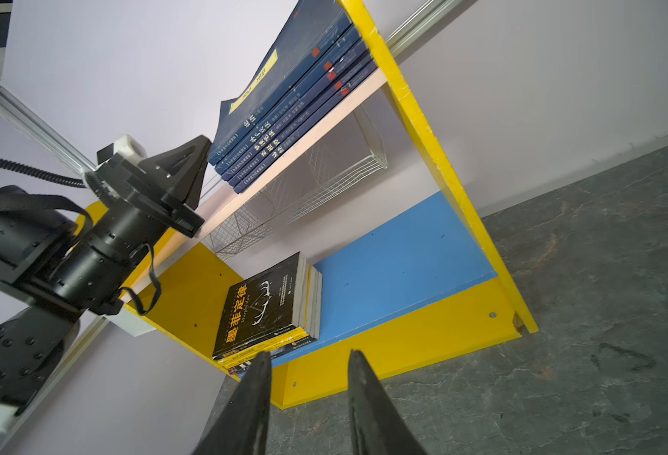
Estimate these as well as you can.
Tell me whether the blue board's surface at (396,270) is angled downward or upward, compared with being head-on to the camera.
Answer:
up
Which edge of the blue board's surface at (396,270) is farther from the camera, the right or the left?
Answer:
left
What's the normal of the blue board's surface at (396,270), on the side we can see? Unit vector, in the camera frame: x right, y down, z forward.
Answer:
x=-0.60, y=-0.66, z=-0.46
